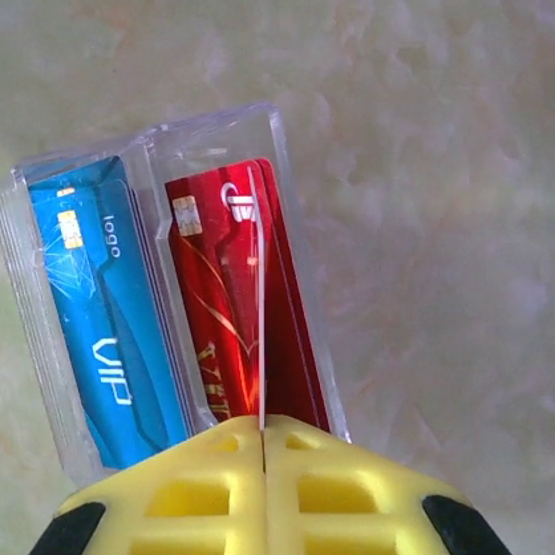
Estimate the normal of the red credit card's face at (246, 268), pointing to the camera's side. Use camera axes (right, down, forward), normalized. (-0.29, 0.24, -0.93)
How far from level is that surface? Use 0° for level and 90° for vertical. 33°.
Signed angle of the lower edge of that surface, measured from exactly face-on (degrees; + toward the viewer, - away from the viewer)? -14
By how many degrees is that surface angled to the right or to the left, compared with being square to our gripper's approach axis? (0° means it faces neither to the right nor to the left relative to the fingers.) 19° left.
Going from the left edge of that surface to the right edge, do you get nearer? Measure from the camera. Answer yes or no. Yes.
